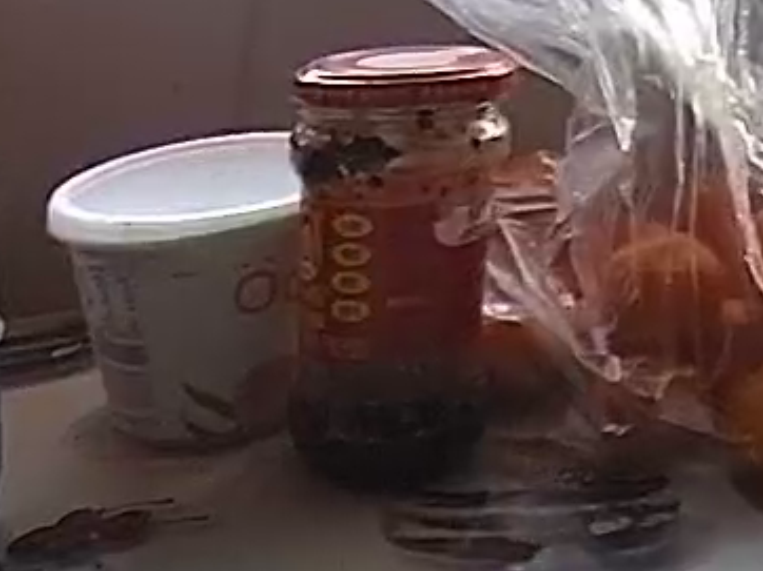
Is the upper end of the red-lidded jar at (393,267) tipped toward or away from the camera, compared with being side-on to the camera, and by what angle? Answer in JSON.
{"direction": "toward", "degrees": 20}

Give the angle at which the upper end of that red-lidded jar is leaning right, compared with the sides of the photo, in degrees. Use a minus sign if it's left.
4

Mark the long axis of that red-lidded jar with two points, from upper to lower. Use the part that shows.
(417,47) and (382,489)

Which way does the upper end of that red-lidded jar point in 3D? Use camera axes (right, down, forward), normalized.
(0.01, -0.94, -0.35)

